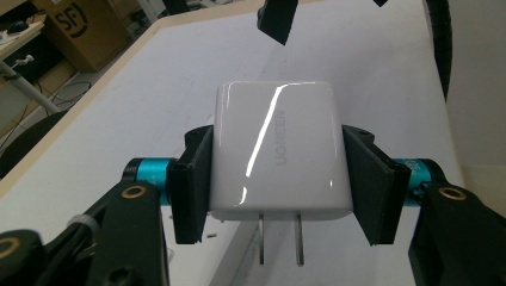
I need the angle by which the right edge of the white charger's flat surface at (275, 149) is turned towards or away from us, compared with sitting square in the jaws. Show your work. Normal (right, down, forward): x=-0.04, y=-0.42, z=-0.91
Line between the fingertips: x=1.00, y=0.00, z=0.00
Result: towards us by 2°
